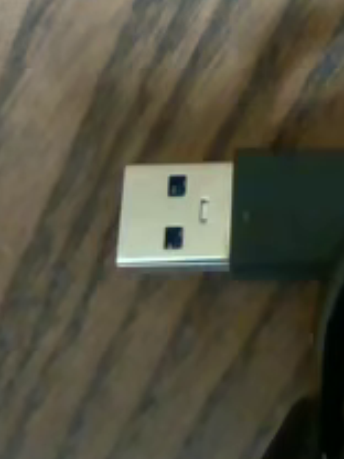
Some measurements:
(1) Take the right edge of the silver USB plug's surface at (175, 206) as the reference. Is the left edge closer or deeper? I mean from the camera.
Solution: deeper
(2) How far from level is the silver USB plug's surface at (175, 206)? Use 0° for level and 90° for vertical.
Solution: 24°
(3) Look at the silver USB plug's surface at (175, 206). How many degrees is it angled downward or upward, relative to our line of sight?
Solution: upward by 4°
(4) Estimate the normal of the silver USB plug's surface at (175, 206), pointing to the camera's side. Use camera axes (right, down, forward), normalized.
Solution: [-0.40, -0.04, -0.92]
